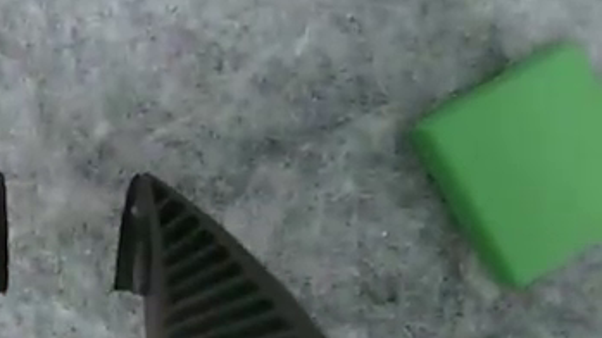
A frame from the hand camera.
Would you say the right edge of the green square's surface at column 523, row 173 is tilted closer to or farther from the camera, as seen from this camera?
farther
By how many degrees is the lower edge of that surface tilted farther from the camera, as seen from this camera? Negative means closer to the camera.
3
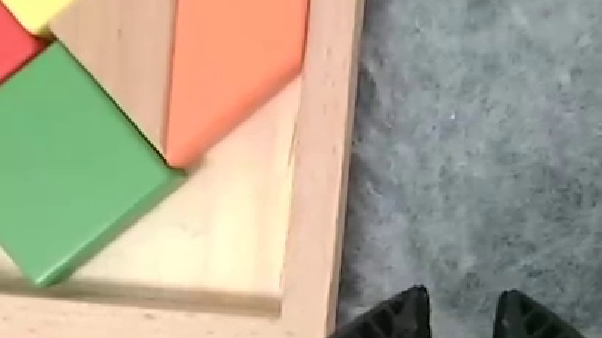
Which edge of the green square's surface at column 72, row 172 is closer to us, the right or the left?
right
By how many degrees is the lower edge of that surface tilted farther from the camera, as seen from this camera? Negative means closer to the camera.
0
